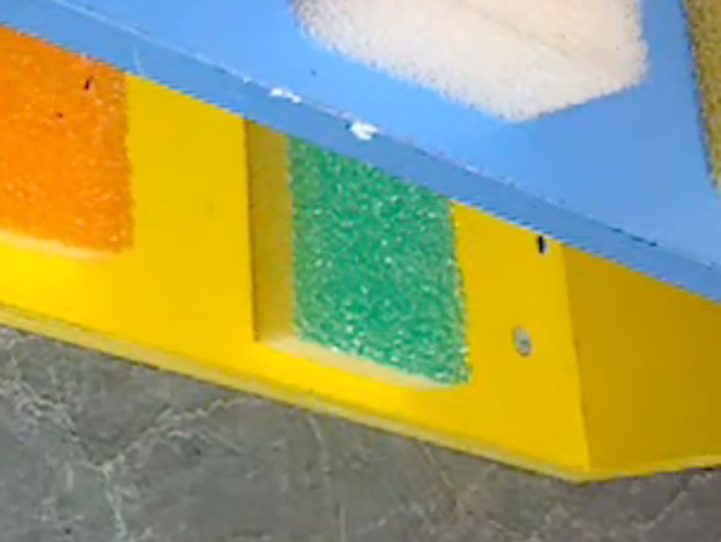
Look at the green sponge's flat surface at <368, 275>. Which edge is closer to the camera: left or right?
the left edge

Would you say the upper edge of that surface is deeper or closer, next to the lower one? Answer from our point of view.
deeper

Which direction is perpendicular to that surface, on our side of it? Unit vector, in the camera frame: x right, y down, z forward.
[0.74, -0.19, -0.64]

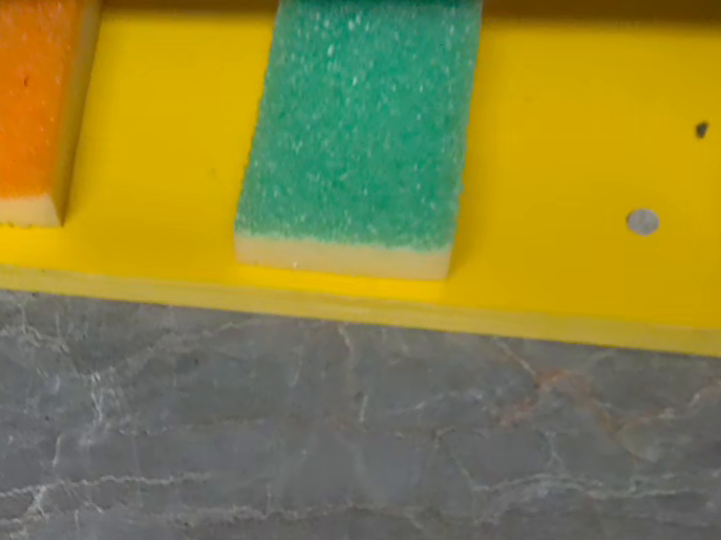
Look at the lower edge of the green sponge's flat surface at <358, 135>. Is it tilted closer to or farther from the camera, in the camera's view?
closer

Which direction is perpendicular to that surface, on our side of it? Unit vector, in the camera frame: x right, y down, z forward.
[0.05, -0.61, -0.79]

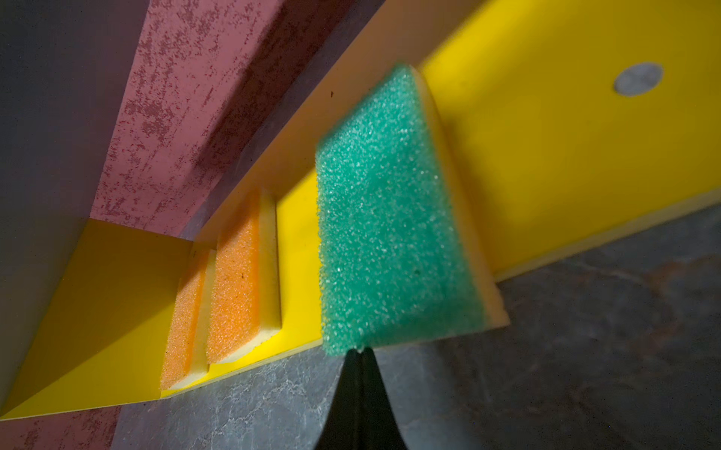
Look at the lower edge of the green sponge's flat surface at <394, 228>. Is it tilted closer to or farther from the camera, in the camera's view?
closer

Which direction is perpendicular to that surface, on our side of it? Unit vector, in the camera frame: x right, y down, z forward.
[-0.66, -0.24, -0.71]

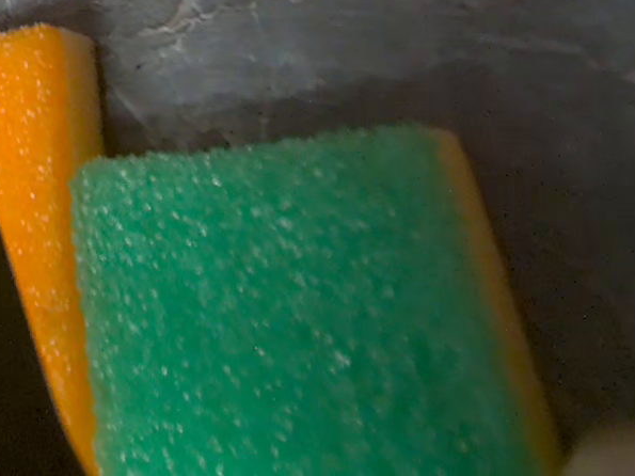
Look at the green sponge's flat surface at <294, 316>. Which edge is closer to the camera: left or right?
the right edge

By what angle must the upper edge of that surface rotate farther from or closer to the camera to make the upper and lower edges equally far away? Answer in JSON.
{"turn": "farther", "degrees": 5}

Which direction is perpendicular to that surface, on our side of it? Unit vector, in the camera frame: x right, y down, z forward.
[-0.31, 0.01, -0.95]

